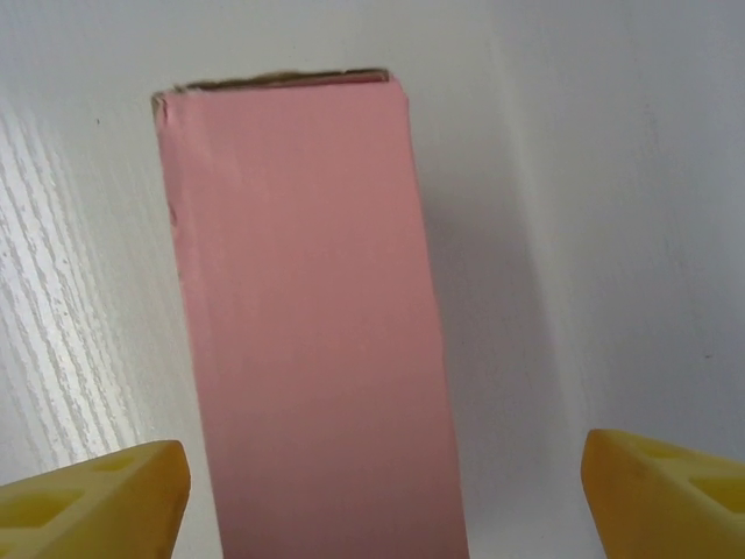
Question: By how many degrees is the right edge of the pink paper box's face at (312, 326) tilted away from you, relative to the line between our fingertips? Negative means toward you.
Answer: 8

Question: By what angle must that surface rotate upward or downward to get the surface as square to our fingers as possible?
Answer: Turn it 25° down.

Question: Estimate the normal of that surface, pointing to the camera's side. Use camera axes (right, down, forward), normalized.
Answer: (0.12, 0.02, -0.99)

